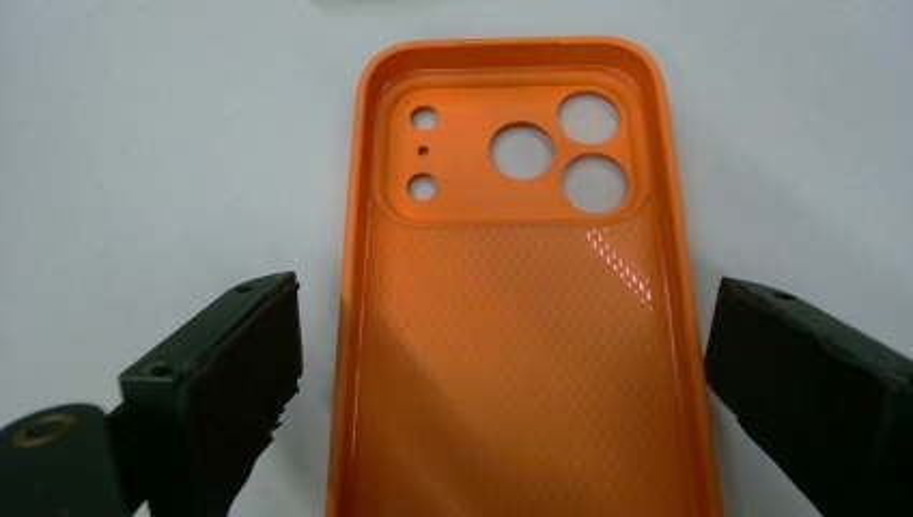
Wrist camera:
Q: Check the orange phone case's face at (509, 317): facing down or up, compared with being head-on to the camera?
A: Up
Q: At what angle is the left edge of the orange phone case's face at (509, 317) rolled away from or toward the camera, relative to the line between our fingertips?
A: Away from the camera by 5 deg
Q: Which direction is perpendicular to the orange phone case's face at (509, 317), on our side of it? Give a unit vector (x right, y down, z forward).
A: [-0.07, -0.28, -0.96]
